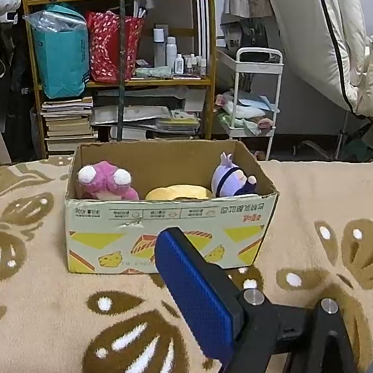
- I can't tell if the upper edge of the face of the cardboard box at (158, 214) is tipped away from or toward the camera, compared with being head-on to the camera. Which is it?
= toward
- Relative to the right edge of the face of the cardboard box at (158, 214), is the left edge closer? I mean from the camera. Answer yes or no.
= yes
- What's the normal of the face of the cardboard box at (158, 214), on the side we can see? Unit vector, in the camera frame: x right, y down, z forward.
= (0.22, 0.56, -0.80)
